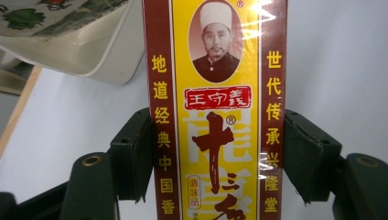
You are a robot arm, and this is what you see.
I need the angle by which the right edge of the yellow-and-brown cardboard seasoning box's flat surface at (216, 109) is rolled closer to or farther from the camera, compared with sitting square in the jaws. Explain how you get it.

Normal (right, down, forward): [-0.03, 0.16, -0.99]
Line between the fingertips: [1.00, 0.01, 0.00]
Result: Closer by 1°

